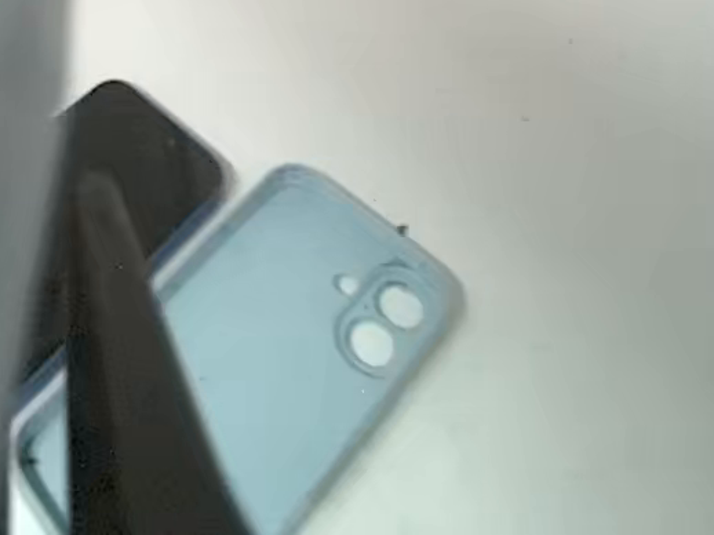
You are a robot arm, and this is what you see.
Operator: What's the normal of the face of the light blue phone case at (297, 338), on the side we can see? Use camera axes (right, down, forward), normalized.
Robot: x=0.09, y=-0.56, z=-0.82
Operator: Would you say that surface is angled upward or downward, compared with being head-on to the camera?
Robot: up
